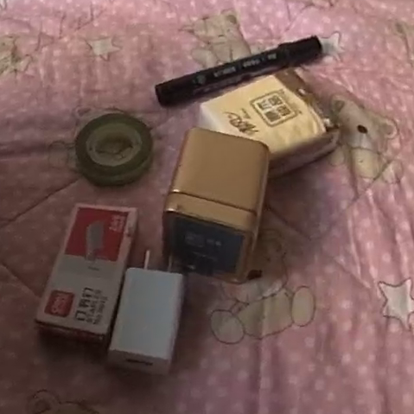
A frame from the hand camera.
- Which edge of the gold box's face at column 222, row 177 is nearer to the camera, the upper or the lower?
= Lower.
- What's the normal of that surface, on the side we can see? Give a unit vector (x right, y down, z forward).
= [0.04, -0.59, -0.81]
